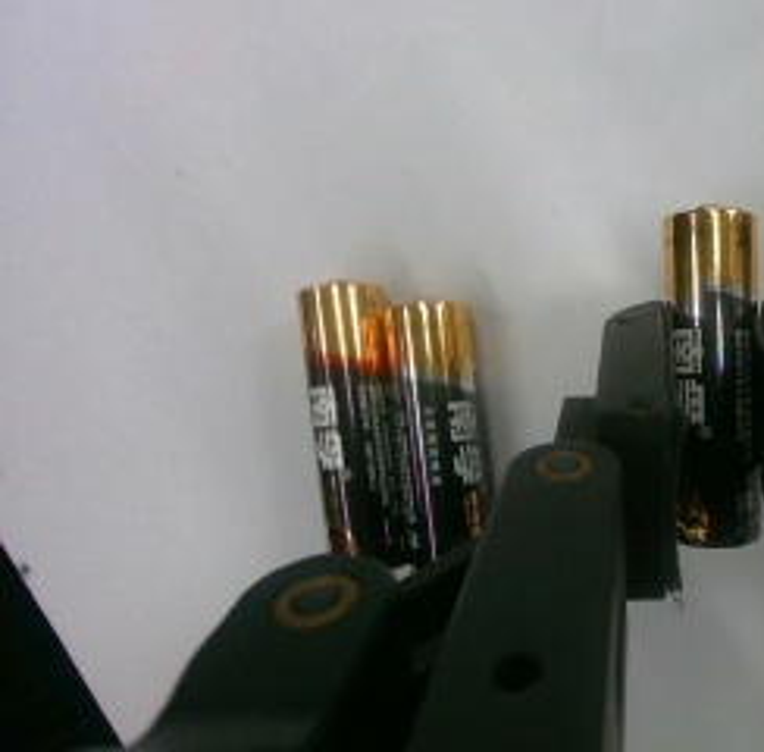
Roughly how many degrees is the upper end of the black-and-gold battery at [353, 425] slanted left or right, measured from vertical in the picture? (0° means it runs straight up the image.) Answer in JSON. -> {"direction": "left", "degrees": 6}
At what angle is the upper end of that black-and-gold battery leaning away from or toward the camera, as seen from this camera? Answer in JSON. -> {"direction": "none", "degrees": 0}
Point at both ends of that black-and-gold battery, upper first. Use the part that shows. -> [339, 284] and [367, 568]
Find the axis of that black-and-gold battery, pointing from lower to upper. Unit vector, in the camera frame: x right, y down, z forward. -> (-0.09, -0.99, 0.07)
